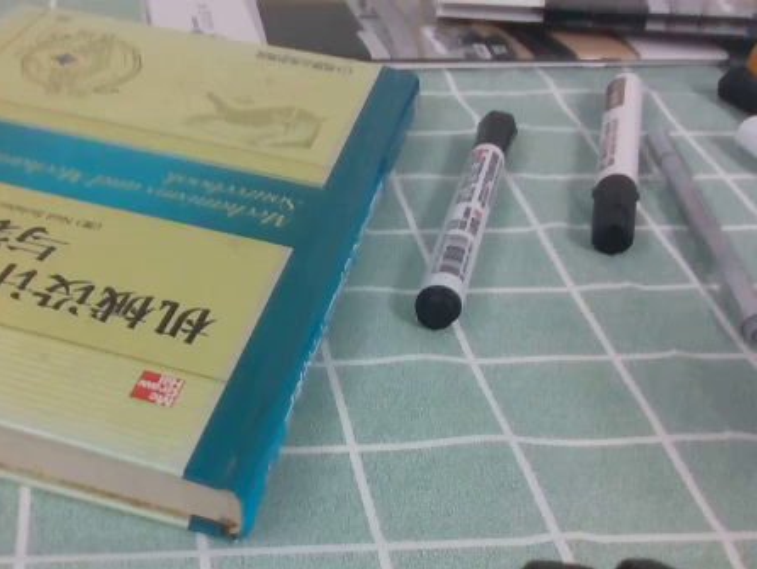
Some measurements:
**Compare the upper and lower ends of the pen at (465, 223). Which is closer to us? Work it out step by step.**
Ends: lower (430, 329); upper (503, 112)
Axis, upper to lower (right, down, forward): [-0.21, 0.51, -0.84]
Result: The lower end

